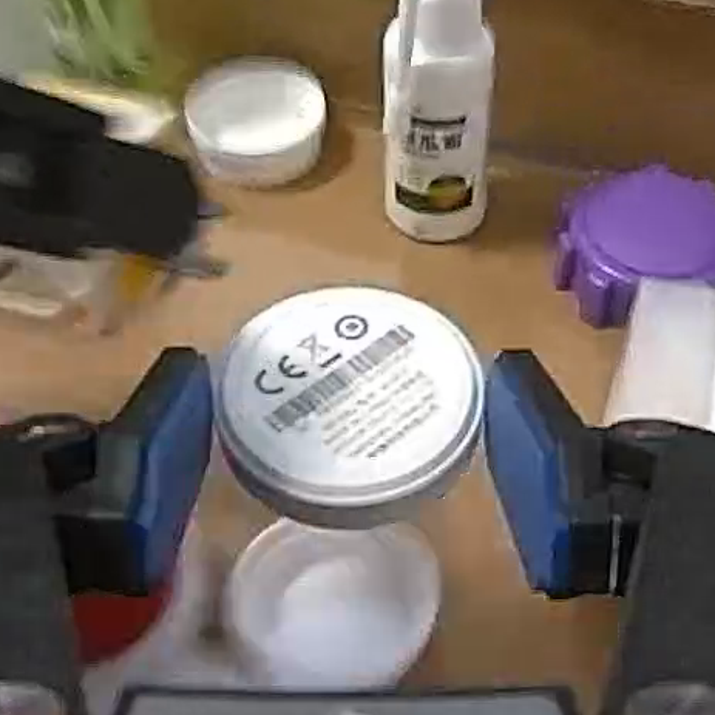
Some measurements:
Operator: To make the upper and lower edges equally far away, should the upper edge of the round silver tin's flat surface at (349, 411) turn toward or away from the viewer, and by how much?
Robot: Turn it 35 degrees toward the viewer.
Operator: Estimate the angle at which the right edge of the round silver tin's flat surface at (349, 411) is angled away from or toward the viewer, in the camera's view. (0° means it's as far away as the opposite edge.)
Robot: 6 degrees toward.
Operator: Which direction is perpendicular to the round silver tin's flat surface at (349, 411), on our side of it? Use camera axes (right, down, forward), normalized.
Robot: x=-0.08, y=-0.61, z=-0.79
